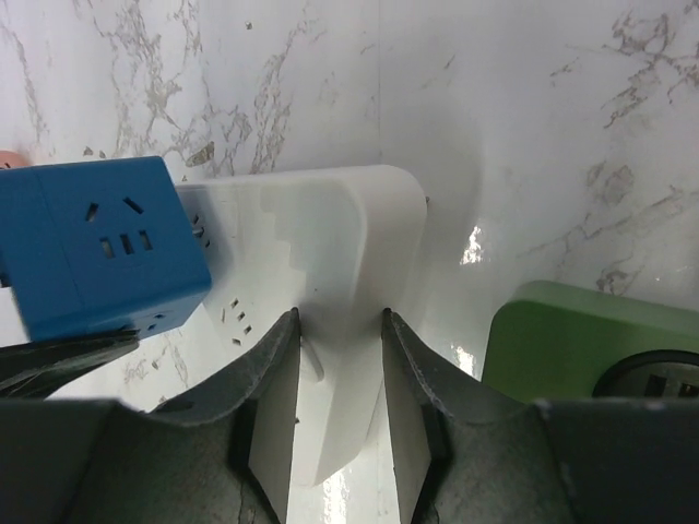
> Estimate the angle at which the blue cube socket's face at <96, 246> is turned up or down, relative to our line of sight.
23 deg up
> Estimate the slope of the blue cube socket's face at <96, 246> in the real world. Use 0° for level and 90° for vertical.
71 deg
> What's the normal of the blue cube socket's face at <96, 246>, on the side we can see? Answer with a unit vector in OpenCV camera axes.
(0.50, -0.36, -0.78)
